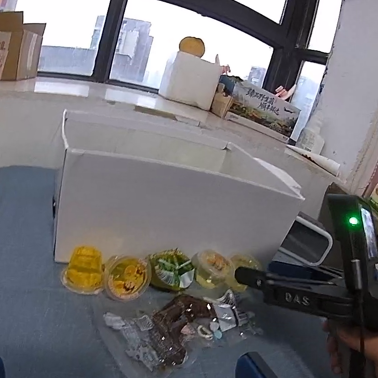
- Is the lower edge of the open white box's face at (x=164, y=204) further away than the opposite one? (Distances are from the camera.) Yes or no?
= Yes.
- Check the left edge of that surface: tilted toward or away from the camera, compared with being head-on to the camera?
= Toward.
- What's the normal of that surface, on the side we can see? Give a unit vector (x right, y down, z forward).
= x=0.37, y=0.44, z=-0.82
